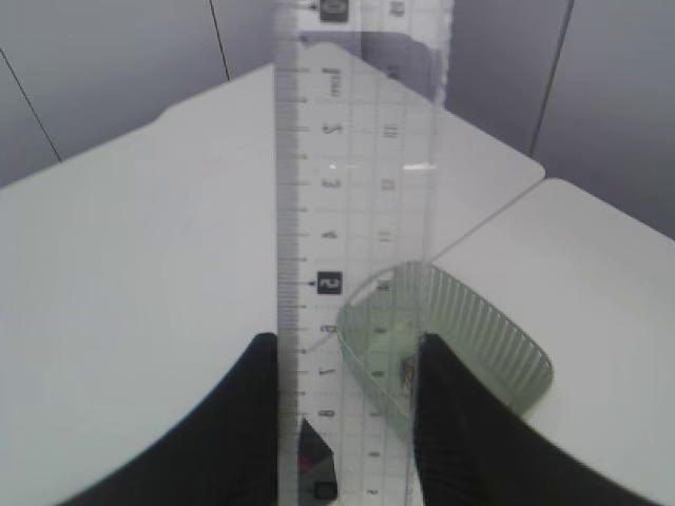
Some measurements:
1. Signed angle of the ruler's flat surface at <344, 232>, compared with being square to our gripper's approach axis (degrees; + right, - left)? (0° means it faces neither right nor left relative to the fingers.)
-1
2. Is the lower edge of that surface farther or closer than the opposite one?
farther
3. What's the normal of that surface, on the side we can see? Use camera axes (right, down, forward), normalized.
x=-0.02, y=0.26, z=-0.97
